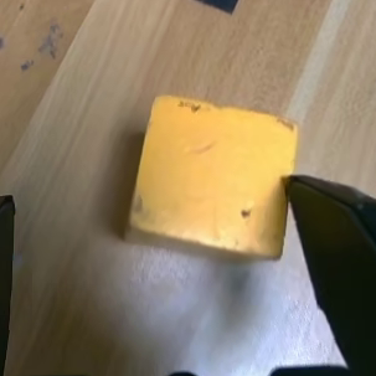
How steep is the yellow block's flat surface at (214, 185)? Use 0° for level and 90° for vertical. 1°
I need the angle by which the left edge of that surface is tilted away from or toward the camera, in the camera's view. 13° toward the camera
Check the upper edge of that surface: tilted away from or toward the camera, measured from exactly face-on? away from the camera
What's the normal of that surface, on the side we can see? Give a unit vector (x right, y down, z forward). x=0.17, y=-0.20, z=-0.96
